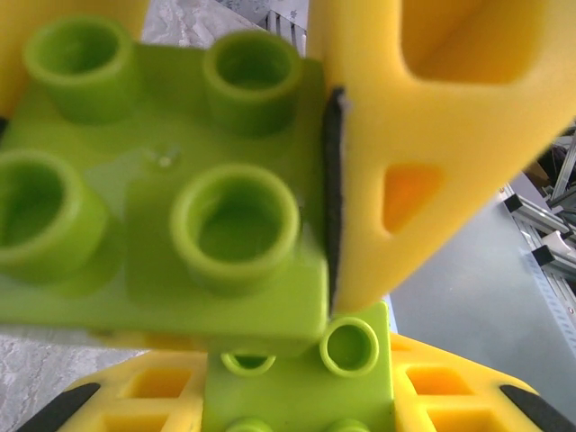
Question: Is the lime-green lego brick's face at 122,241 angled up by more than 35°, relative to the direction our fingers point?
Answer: yes

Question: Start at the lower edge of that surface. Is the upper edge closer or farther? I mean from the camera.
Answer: farther

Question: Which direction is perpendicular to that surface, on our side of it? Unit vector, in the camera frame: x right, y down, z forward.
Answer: (0.06, -0.32, -0.95)

